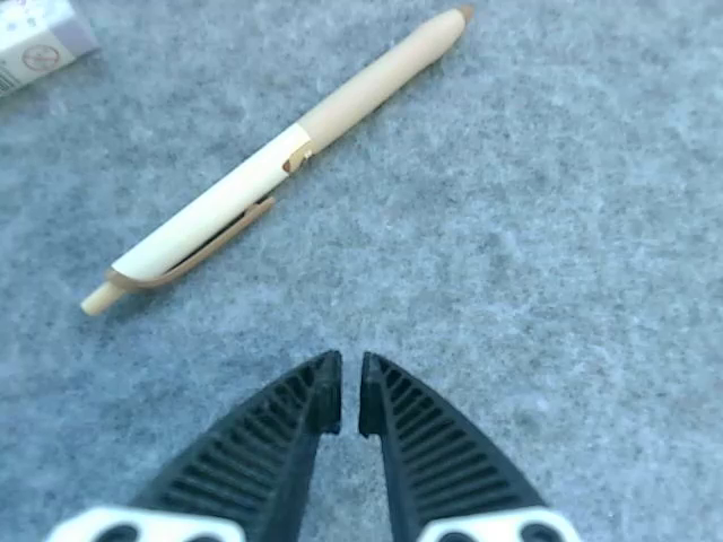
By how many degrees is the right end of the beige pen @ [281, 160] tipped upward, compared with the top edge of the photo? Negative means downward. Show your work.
Ends: right [472, 4]; left [90, 316]
Result: 39
